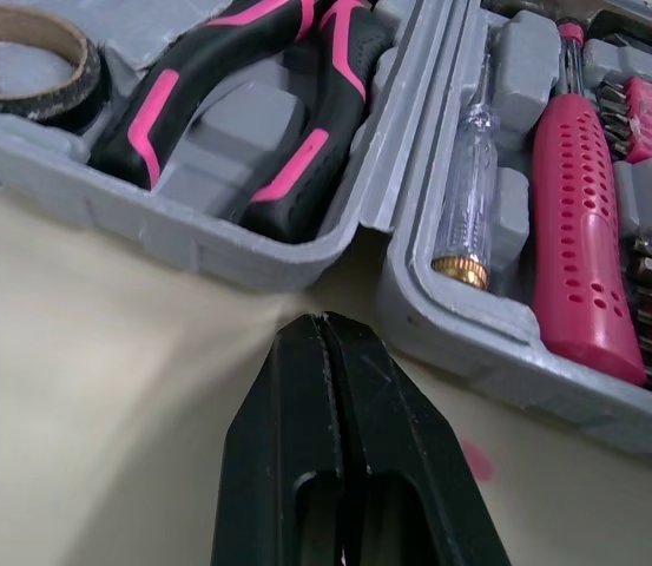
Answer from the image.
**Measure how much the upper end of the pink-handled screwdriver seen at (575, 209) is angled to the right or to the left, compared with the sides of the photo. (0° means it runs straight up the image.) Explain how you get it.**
Ends: upper (562, 24); lower (586, 383)
Result: to the left by 4°

